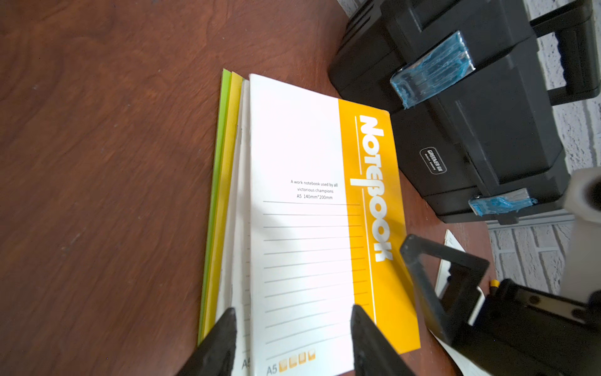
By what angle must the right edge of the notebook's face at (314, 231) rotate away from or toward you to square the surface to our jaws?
turn it 27° toward me
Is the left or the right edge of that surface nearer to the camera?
left
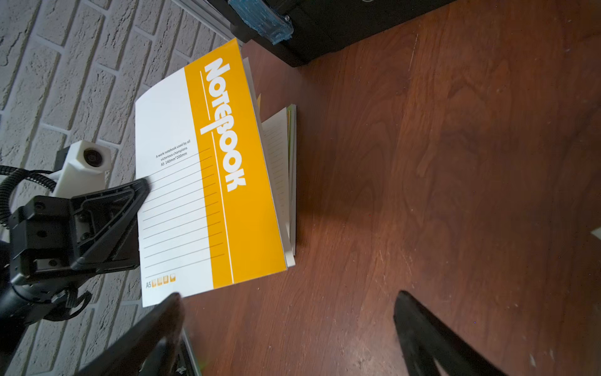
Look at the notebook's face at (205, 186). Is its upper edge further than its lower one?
yes
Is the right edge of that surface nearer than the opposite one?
yes
